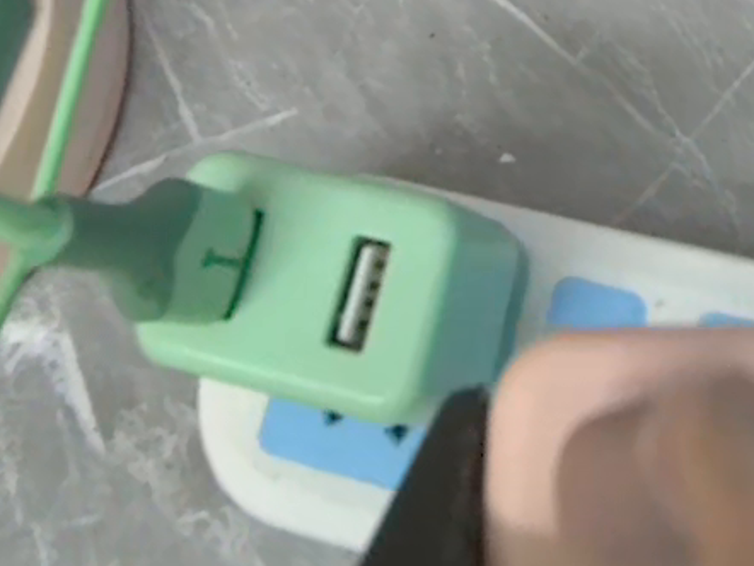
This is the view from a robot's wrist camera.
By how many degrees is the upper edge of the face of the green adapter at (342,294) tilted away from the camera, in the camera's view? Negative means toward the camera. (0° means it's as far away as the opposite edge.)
5
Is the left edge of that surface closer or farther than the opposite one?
Farther.
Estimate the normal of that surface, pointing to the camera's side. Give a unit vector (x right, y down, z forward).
x=-0.25, y=-0.08, z=-0.96
